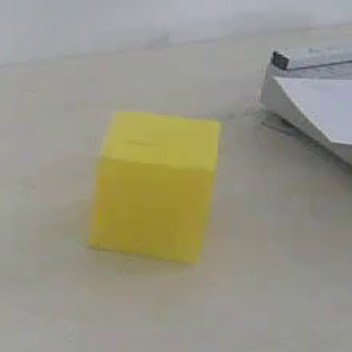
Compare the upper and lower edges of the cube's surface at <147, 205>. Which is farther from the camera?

lower

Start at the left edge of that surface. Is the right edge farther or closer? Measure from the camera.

closer

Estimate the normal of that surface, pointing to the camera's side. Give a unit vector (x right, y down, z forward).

(-0.16, 0.40, -0.91)

